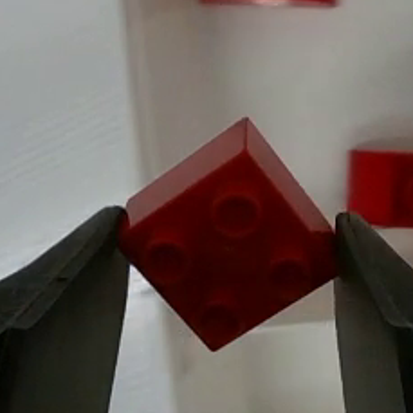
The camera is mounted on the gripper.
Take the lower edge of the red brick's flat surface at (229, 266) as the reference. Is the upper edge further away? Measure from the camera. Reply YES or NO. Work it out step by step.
Normal (right, down, forward): x=-0.06, y=0.36, z=-0.93
Result: NO

